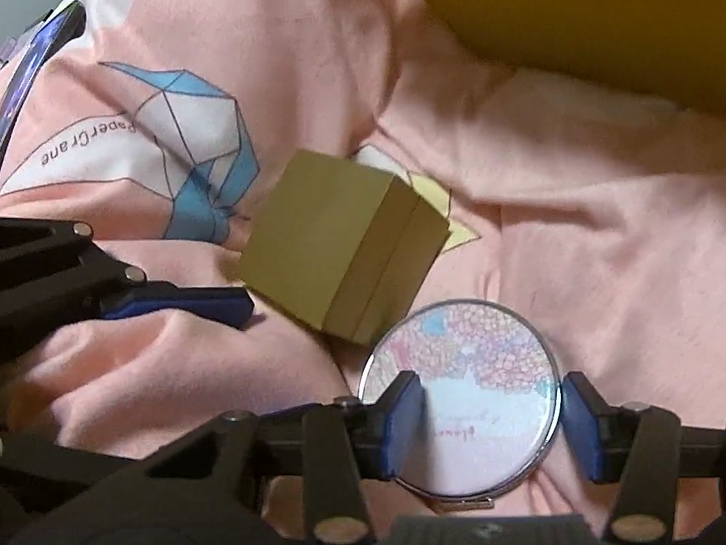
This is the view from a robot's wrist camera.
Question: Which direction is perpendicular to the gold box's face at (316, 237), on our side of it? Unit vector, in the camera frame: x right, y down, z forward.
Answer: x=-0.55, y=-0.27, z=-0.79

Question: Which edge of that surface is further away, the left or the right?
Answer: the left edge

